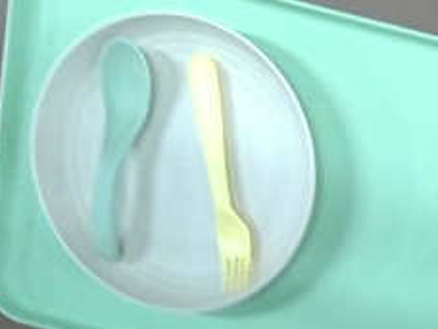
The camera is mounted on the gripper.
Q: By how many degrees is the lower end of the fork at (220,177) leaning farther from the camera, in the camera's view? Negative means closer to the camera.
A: -8
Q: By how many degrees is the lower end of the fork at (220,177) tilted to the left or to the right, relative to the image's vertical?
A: right by 11 degrees
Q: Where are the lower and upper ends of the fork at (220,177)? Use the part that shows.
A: (242,291) and (196,54)
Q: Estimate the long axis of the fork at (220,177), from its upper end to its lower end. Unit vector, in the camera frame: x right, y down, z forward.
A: (0.13, 0.98, -0.15)
